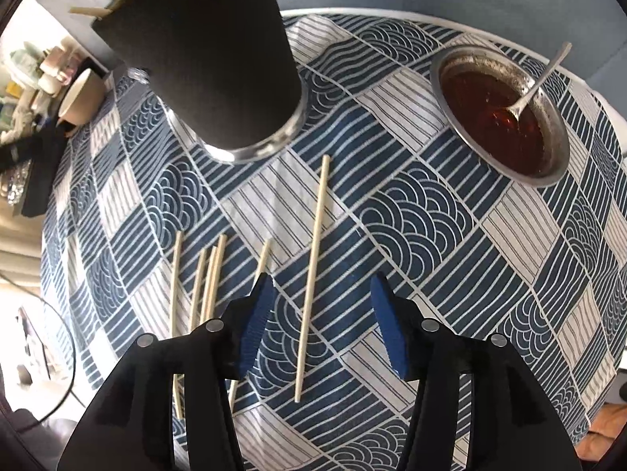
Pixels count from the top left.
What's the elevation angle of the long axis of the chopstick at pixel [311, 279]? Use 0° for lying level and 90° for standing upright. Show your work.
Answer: Ends: upper [326, 154]; lower [295, 402]
Axis, lower to upper (right, down, forward): x=0.12, y=-0.98, z=0.12
Up: x=-0.15, y=-0.14, z=-0.98
Result: 0°
